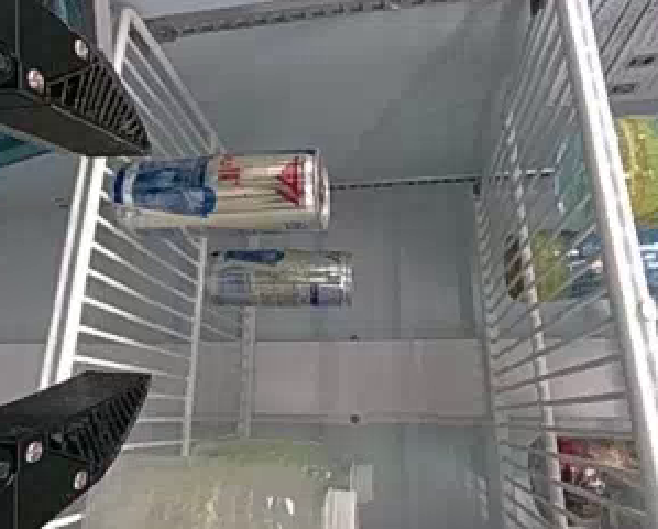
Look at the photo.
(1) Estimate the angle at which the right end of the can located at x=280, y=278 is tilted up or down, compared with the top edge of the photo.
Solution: 4° down
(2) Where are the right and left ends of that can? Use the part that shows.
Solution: x=351, y=283 and x=208, y=273
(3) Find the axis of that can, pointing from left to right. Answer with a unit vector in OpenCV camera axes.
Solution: [1.00, 0.07, 0.00]
